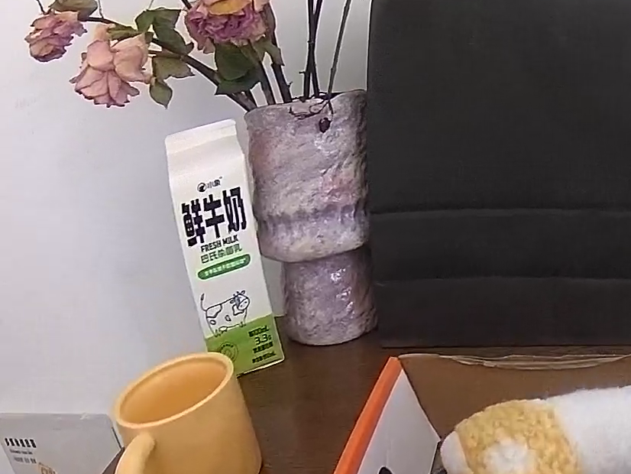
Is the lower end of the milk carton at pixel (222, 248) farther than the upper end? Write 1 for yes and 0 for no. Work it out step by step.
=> Ends: lower (252, 372); upper (204, 123)
Axis, upper to lower (right, down, forward): [0.18, 0.97, 0.18]
Result: 1
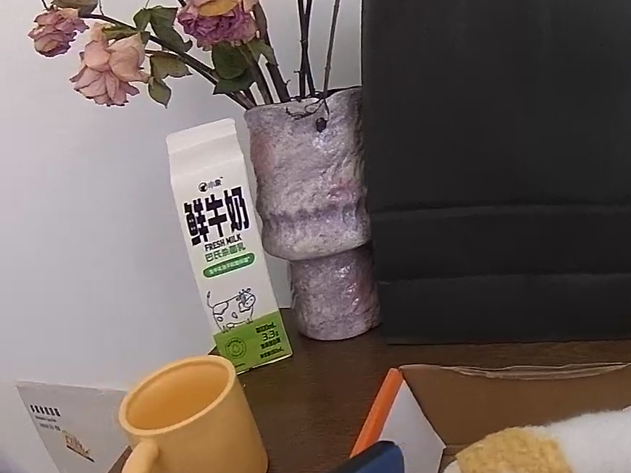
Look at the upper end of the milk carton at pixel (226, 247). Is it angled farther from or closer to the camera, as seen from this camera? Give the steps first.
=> Ends: upper (205, 124); lower (258, 368)
Axis, lower to upper (right, down, forward): [-0.19, -0.96, -0.21]
Result: closer
